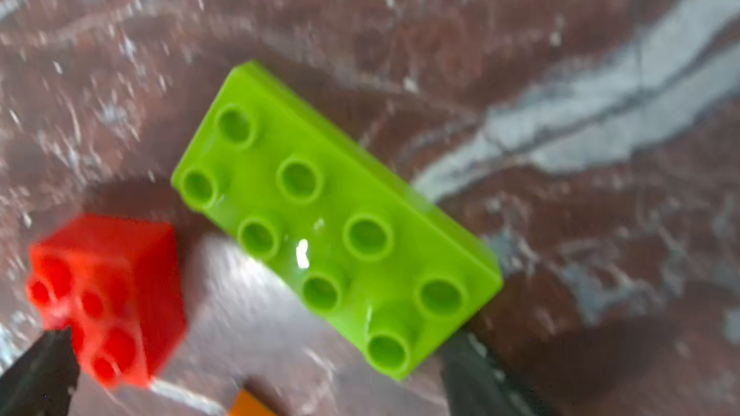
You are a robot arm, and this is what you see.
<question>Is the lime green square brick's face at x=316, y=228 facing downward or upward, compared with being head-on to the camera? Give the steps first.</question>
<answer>Normal (right, down, forward): x=-0.10, y=0.37, z=-0.92
Result: down</answer>
